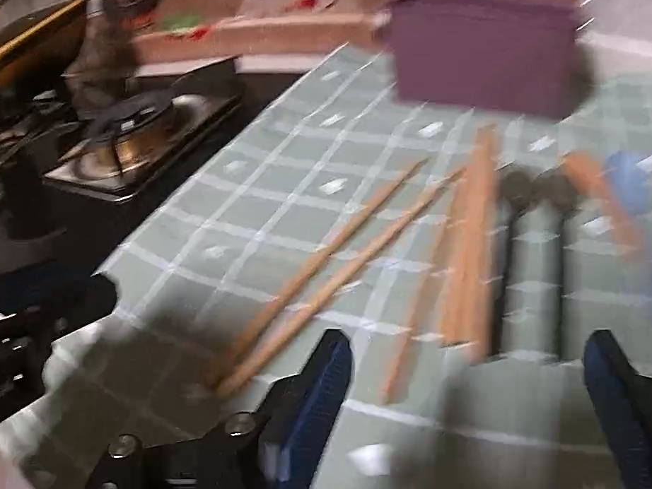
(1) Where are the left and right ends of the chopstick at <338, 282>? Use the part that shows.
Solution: <221, 397> and <461, 169>
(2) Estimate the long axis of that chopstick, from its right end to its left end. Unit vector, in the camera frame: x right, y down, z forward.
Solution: x=-0.68, y=0.57, z=-0.45
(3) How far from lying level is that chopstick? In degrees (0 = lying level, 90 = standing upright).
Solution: 0 degrees
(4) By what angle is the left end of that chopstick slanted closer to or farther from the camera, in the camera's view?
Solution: 29 degrees closer to the camera
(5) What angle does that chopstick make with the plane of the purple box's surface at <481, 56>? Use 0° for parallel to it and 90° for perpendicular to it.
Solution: 72 degrees
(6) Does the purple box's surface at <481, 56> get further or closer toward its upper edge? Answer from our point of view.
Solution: closer
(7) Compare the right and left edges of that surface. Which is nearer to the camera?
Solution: the right edge
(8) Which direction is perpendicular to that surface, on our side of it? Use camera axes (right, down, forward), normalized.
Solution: x=-0.43, y=0.69, z=-0.58
